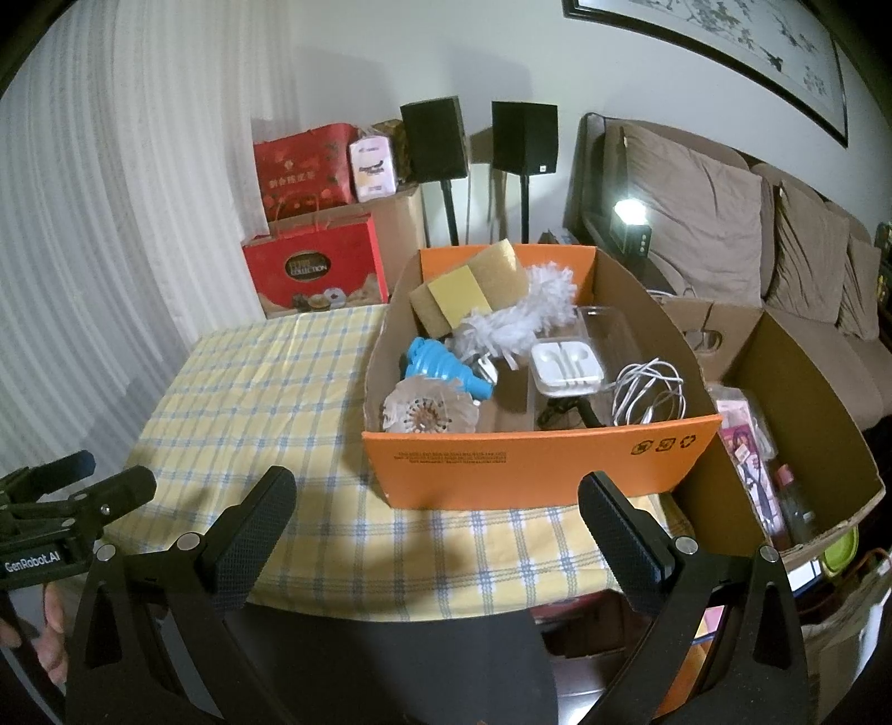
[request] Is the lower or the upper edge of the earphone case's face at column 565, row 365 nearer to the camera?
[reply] lower
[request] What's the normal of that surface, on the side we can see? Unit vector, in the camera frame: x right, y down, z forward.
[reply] [-0.11, -0.76, -0.64]
